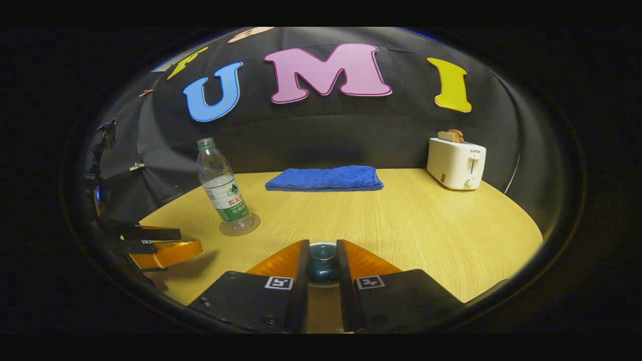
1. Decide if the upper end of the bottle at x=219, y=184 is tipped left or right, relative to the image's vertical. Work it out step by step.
Ends: upper x=204, y=138; lower x=244, y=229
Result: Left
